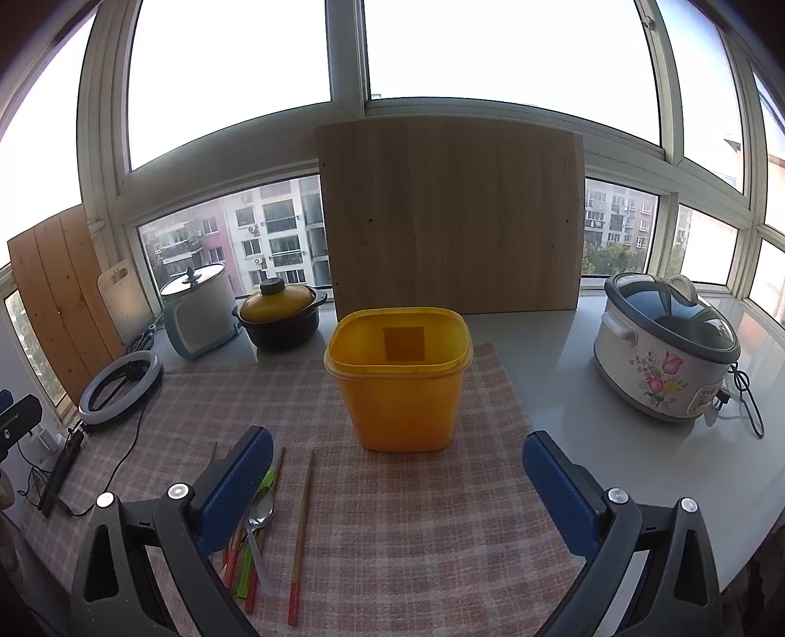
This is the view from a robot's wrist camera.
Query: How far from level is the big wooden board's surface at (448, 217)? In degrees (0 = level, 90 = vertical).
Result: 83 deg
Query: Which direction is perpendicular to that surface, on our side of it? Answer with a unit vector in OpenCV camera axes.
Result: (0.01, 0.38, -0.93)
